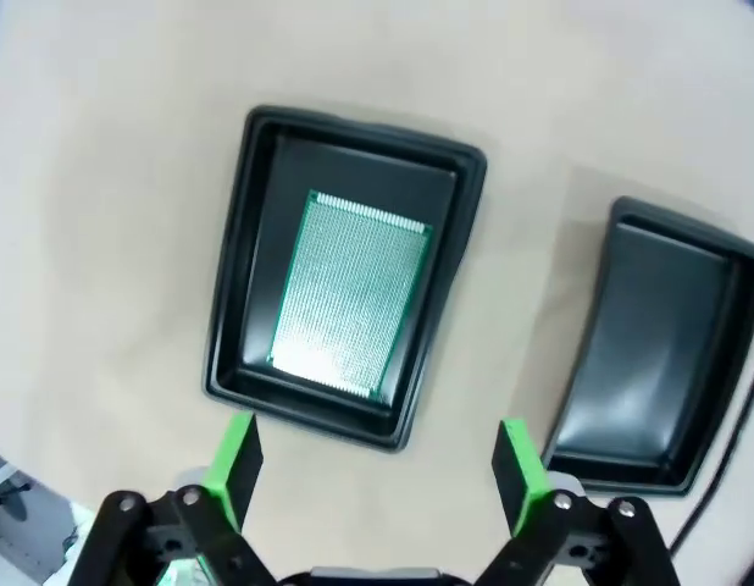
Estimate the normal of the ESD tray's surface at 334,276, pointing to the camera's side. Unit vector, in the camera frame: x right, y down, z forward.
[-0.13, 0.19, -0.97]
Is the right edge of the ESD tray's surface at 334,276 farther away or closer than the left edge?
Closer
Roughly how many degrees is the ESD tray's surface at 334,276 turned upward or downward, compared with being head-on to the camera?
9 deg downward
